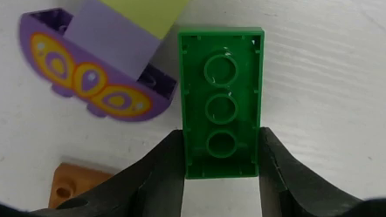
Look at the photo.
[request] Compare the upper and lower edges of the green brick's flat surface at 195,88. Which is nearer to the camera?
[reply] upper
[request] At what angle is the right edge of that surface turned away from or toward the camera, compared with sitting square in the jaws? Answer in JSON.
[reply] {"direction": "away", "degrees": 8}
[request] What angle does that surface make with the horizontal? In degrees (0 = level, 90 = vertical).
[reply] 5 degrees
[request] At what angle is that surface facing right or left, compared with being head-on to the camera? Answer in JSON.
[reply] {"direction": "right", "degrees": 2}
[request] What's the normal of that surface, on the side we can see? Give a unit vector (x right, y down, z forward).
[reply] x=0.02, y=0.35, z=-0.94
